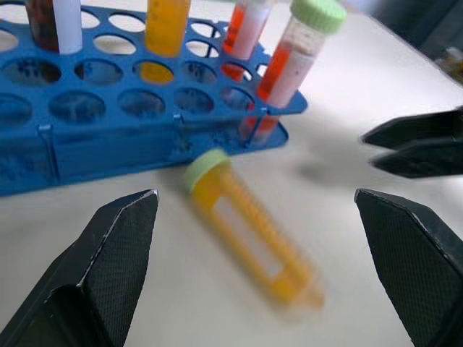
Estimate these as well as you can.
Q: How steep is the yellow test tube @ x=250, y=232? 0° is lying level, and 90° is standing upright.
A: 5 degrees.
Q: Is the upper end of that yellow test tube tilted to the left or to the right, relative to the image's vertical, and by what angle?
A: Left by 39 degrees.
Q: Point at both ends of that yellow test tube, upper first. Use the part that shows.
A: x=192, y=162 and x=315, y=312
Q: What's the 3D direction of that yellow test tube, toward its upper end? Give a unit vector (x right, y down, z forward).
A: x=-0.62, y=-0.73, z=0.27
